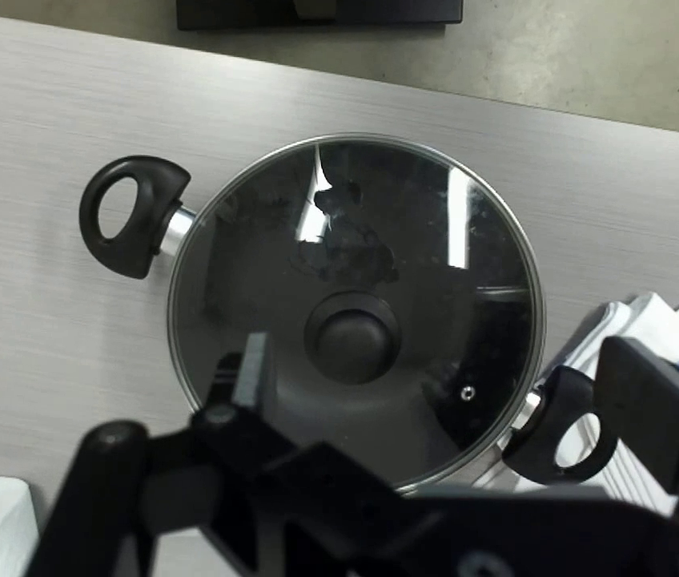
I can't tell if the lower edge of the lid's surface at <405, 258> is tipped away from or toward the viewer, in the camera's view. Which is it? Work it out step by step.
Normal (right, down, forward): [-0.14, 0.24, -0.96]
Result: away from the viewer

